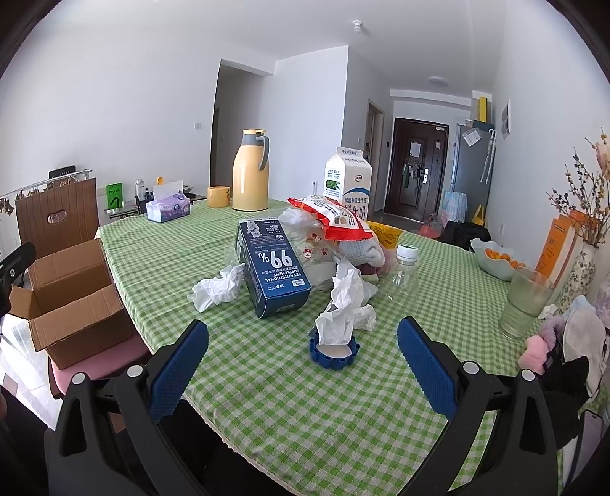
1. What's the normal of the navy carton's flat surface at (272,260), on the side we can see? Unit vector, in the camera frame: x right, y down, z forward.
x=0.29, y=-0.64, z=-0.71
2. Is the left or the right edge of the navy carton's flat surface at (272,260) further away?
Right.
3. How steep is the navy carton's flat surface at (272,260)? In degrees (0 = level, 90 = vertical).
29°.
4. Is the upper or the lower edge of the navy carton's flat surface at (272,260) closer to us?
Lower.
